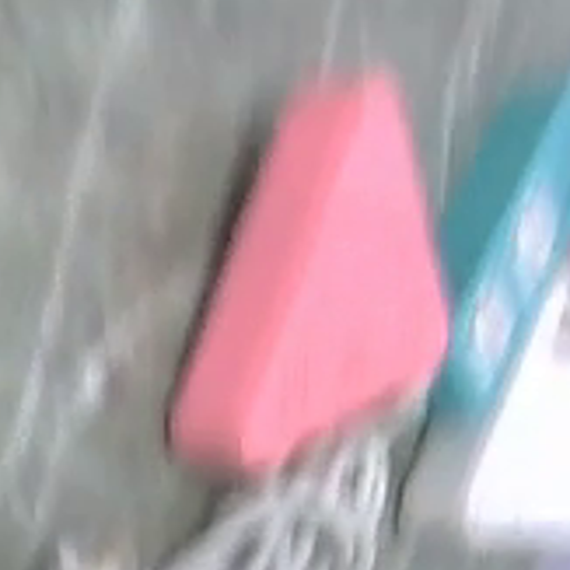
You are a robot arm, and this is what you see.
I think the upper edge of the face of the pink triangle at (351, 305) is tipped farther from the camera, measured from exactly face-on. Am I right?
no
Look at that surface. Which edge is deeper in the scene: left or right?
right
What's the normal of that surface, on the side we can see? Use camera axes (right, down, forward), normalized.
(0.86, 0.10, -0.51)
